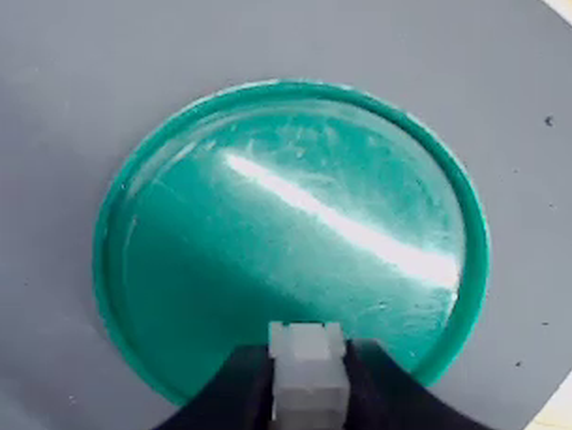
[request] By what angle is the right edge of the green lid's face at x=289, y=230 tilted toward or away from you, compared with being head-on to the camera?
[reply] 2° away from me
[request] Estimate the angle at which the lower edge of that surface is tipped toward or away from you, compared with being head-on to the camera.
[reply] 7° away from me
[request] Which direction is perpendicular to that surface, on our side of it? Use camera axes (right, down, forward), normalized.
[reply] (0.03, 0.09, -1.00)
